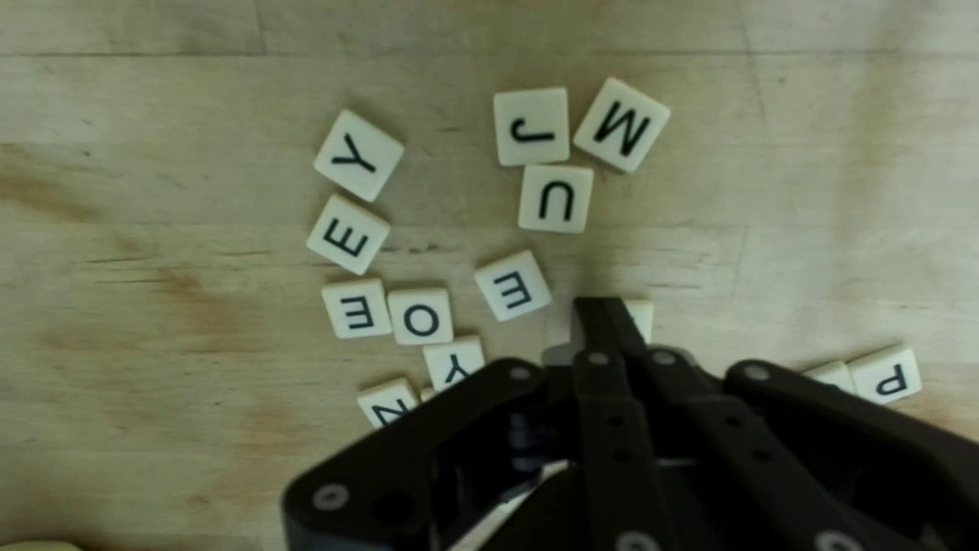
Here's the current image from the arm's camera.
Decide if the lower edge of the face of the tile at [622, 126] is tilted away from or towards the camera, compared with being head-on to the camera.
away
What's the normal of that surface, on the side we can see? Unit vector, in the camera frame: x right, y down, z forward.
[-0.07, 0.45, -0.89]
